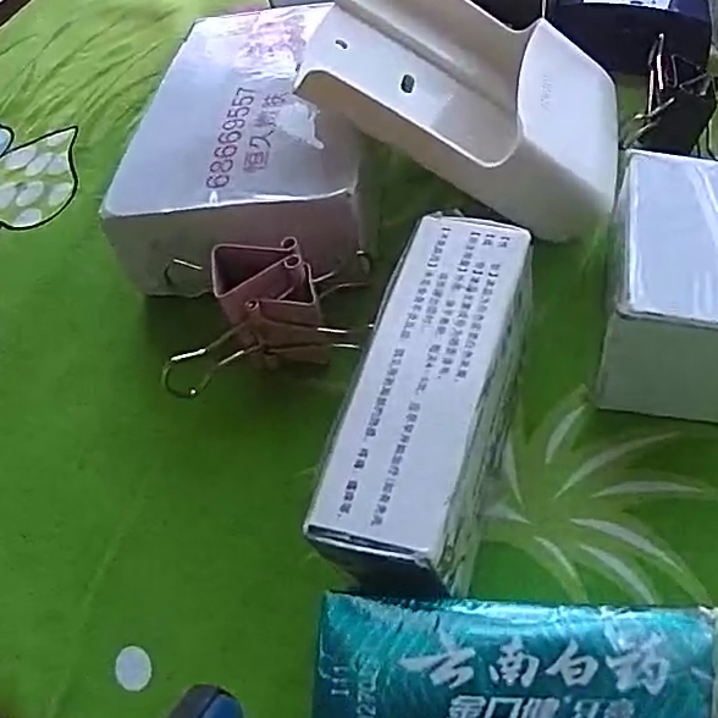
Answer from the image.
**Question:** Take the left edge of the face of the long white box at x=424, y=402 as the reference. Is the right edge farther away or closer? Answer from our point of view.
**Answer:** closer

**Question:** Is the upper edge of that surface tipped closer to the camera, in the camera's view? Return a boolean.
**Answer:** false

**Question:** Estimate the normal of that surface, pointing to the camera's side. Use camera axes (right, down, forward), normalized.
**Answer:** (-0.20, -0.52, -0.83)

